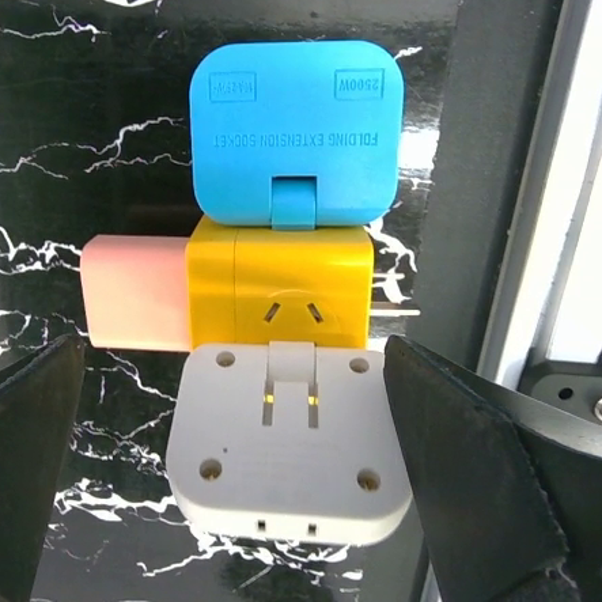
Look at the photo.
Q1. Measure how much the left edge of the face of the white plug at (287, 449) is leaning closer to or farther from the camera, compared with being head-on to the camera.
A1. closer by 2°

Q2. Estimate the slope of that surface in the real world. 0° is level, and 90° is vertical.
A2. 69°

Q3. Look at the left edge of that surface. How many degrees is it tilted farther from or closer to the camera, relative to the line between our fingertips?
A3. farther by 1°

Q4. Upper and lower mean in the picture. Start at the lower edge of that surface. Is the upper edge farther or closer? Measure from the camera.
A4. farther

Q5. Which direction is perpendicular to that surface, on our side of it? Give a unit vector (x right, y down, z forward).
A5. (0.05, -0.72, -0.69)

